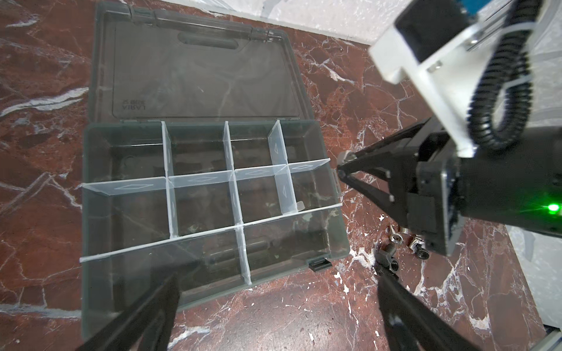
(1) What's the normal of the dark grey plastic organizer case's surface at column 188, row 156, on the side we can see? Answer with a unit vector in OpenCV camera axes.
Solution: x=0.34, y=-0.26, z=-0.90
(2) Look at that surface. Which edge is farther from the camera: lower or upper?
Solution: upper
